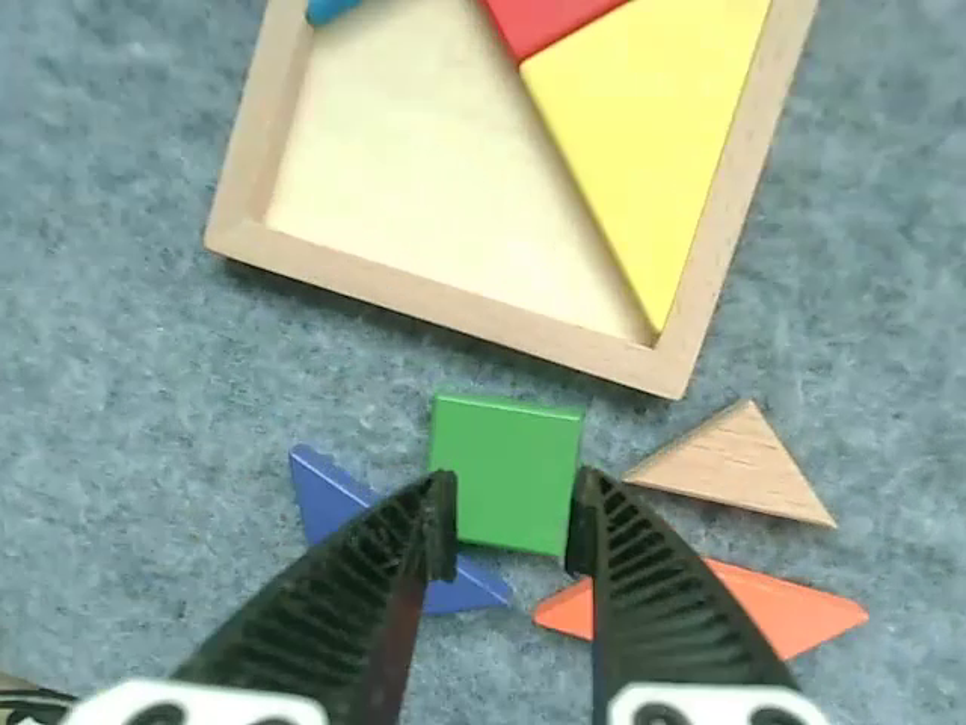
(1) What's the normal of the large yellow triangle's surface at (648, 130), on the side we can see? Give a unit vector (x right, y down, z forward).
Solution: (-0.12, 0.06, -0.99)
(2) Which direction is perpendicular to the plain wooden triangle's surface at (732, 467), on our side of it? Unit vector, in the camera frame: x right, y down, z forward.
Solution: (-0.11, 0.05, -0.99)
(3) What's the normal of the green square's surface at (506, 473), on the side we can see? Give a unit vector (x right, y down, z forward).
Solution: (-0.12, 0.05, -0.99)
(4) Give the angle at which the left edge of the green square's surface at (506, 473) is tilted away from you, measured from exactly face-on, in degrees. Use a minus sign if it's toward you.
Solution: 5
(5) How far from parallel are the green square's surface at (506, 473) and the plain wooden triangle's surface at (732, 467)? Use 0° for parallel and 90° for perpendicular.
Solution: 1°
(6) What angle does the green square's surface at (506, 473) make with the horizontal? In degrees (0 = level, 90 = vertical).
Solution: 1°
